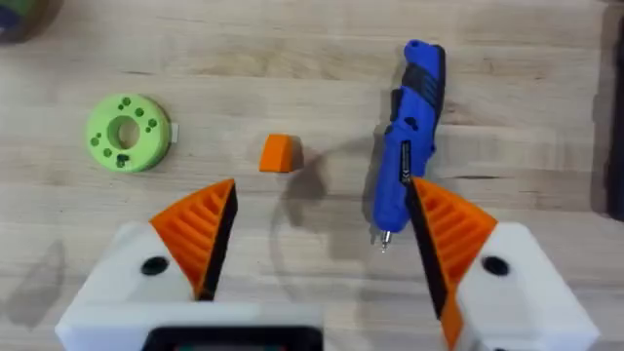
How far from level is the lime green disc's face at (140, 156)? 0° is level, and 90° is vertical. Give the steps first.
Normal (right, down, forward): (-0.06, -0.01, -1.00)
Up: (-0.04, 0.01, -1.00)
Result: 1 degree

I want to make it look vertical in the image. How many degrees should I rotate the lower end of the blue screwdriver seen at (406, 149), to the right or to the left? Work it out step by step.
Ends: lower (378, 249); upper (435, 43)
Result: Turn it to the right by 15 degrees

